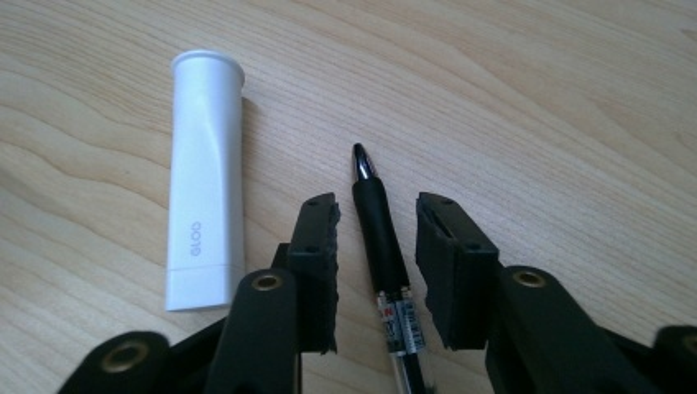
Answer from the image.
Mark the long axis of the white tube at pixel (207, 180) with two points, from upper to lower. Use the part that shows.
(209, 51) and (207, 307)
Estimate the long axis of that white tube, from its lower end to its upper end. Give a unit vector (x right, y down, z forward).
[-0.12, -0.94, 0.31]
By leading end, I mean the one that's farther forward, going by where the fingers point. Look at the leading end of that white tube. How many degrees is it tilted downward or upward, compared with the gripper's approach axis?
54 degrees upward
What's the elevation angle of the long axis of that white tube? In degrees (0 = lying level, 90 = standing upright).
2 degrees
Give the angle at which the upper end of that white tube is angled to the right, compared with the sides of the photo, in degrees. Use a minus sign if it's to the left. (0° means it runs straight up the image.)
0
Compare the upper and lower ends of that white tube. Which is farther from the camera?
the upper end
